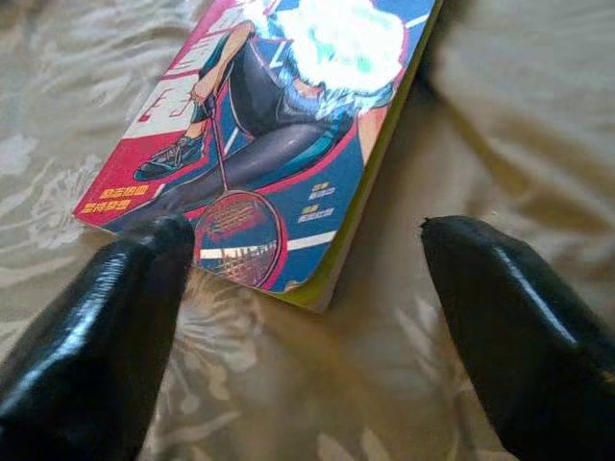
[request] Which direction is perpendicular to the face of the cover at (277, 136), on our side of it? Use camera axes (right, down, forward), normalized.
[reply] (-0.34, -0.43, -0.84)
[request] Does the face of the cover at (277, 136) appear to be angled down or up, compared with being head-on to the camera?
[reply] Up.
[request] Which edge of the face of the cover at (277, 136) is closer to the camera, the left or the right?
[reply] Right.
